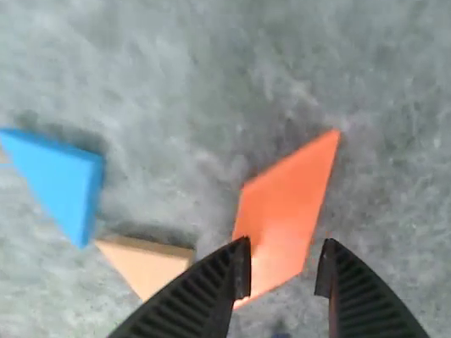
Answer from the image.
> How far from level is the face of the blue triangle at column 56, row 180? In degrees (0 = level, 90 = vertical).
1°
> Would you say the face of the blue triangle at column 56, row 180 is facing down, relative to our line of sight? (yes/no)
yes
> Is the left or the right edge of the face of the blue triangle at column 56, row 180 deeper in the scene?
left
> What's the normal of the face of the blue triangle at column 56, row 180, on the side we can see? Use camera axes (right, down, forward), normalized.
x=-0.23, y=0.23, z=-0.95
